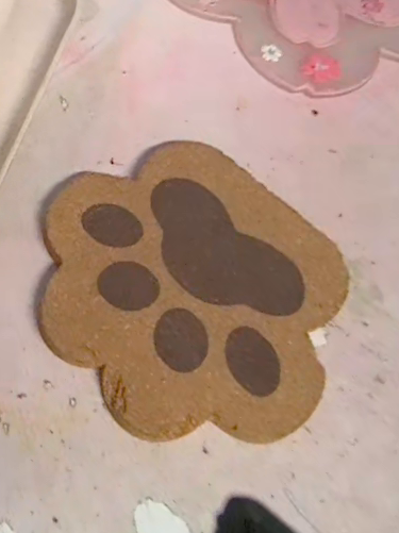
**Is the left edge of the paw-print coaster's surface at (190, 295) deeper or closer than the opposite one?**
Closer

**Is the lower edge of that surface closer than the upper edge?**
Yes

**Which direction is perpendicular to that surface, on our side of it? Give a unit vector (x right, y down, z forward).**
x=0.33, y=-0.39, z=-0.86

